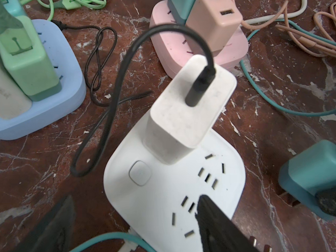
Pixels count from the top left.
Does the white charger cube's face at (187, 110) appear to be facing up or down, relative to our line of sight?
up
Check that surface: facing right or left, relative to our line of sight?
right
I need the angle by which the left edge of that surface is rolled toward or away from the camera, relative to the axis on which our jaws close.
0°
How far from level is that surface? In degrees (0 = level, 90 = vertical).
4°
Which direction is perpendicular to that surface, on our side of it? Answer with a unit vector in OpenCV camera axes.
x=0.18, y=-0.31, z=-0.93
